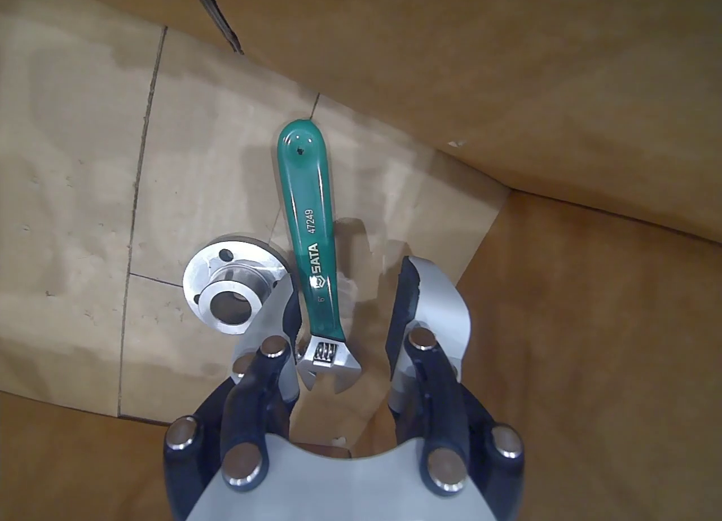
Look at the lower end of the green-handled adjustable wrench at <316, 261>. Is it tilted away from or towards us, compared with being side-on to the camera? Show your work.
Ends: lower <333, 393>; upper <299, 119>
Axis, upper to lower (right, down, forward): x=0.05, y=0.93, z=0.36
Result: away
